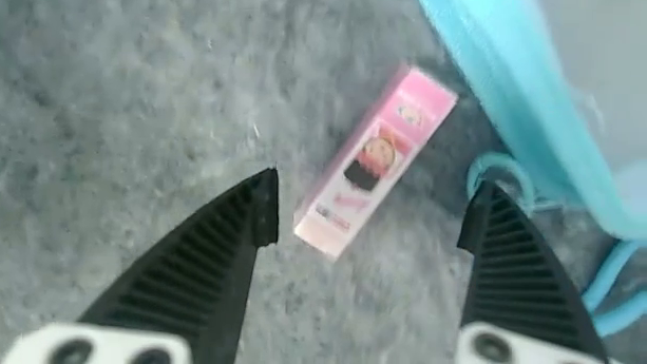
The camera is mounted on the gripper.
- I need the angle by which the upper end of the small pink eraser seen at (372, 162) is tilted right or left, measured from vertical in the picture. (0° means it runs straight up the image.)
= Right by 37 deg
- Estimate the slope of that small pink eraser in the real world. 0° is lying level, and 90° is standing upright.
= 4 deg
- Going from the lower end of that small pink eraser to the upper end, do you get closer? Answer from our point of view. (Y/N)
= Y
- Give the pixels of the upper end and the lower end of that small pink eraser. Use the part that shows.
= (434, 79) and (310, 246)
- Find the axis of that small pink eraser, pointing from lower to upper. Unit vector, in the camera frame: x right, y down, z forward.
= [0.56, -0.76, -0.34]
